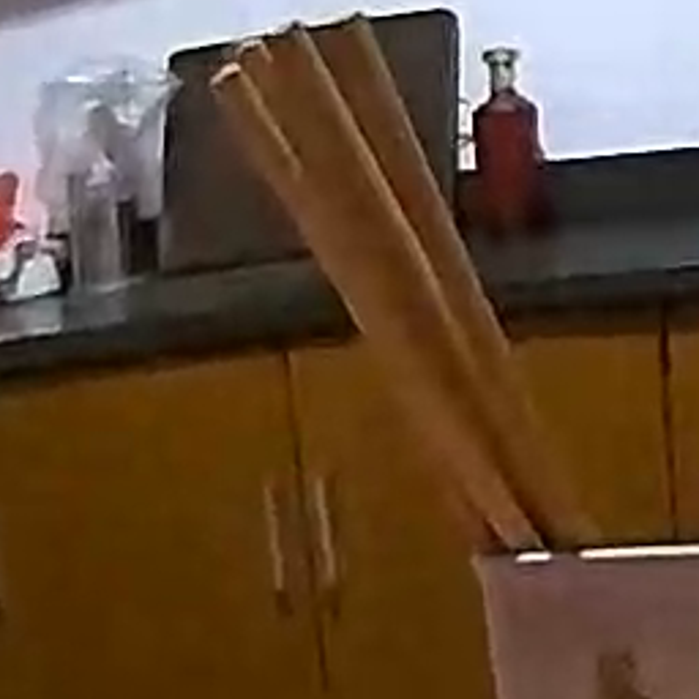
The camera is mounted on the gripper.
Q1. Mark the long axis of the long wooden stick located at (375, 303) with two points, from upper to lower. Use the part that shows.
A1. (237, 54) and (523, 550)

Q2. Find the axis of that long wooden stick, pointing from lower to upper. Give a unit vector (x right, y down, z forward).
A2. x=-0.51, y=-0.81, z=-0.27

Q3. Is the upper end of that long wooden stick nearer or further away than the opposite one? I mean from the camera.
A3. Nearer.

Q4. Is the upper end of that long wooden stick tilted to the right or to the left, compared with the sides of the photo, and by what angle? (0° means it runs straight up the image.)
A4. 30 degrees left.

